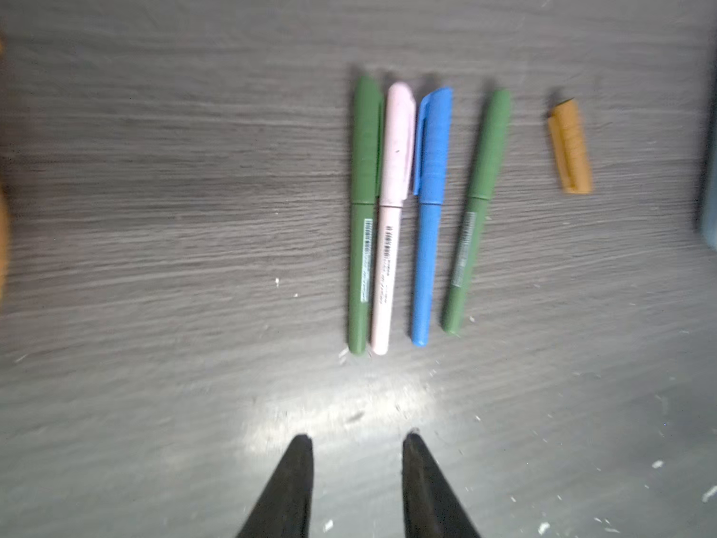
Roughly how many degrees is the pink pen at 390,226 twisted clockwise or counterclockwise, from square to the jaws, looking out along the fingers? 5 degrees clockwise.
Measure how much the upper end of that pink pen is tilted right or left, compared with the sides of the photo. 6 degrees right.
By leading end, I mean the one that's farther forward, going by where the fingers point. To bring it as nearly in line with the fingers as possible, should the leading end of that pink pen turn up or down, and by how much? Turn it 74 degrees down.
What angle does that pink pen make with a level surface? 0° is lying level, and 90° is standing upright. 2 degrees.
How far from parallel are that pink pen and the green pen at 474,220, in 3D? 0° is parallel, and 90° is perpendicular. 7 degrees.
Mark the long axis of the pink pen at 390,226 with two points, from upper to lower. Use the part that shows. 404,82 and 377,354
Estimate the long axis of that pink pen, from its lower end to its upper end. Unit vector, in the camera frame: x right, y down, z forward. [0.09, -0.98, -0.17]
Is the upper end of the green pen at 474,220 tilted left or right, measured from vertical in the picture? Right.
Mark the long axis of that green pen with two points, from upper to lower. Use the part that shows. 504,90 and 448,333
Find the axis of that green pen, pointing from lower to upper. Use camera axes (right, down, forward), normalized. [0.19, -0.97, -0.13]
